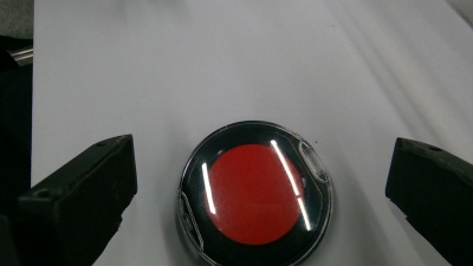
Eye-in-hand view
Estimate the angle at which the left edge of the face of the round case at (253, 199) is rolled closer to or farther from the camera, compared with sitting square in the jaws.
Farther by 4 degrees.

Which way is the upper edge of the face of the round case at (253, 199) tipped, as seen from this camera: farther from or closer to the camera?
Farther.

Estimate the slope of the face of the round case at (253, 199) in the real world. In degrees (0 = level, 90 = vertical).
1 degree.

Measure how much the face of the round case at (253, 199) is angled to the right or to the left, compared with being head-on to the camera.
0 degrees.

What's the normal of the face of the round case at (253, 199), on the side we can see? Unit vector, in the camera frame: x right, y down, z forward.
[-0.05, -0.38, -0.92]

